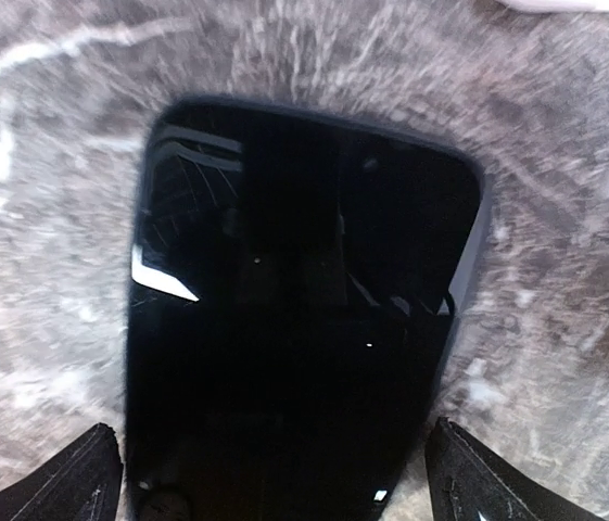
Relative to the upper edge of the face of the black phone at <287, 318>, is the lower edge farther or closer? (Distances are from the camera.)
farther
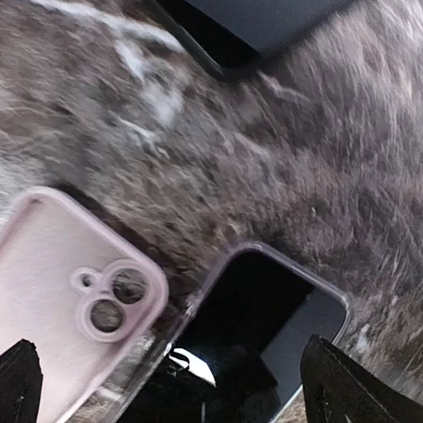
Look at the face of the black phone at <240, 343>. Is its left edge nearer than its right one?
yes
